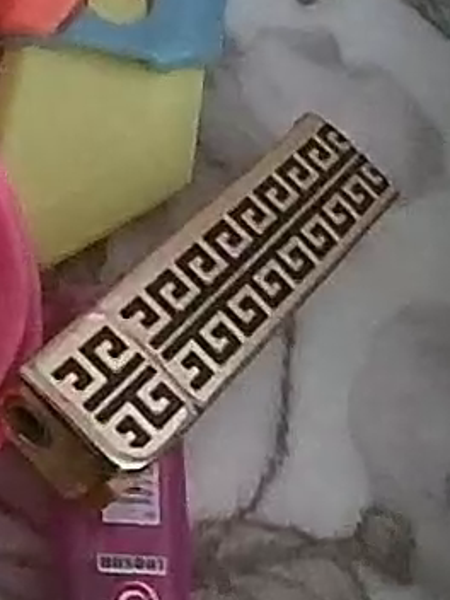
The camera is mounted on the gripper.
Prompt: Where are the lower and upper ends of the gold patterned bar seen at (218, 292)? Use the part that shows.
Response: (73, 441) and (361, 143)

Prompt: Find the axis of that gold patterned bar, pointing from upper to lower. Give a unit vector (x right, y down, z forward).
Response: x=-0.52, y=0.54, z=-0.66

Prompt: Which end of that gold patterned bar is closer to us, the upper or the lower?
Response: Lower

